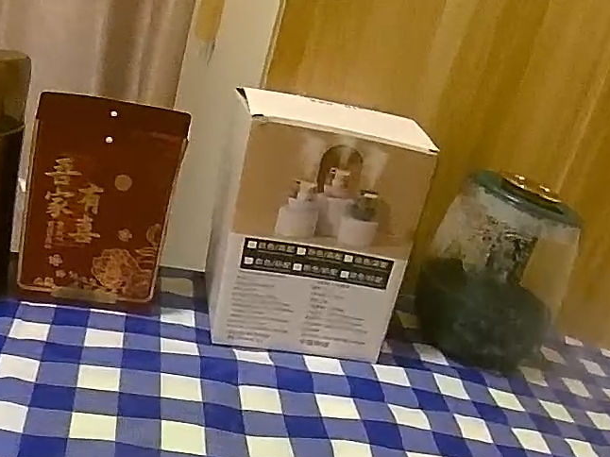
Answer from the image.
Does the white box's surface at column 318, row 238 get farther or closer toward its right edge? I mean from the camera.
farther
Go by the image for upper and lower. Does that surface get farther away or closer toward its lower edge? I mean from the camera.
farther away
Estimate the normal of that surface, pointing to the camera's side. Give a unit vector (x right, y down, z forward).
[0.15, 0.33, -0.93]
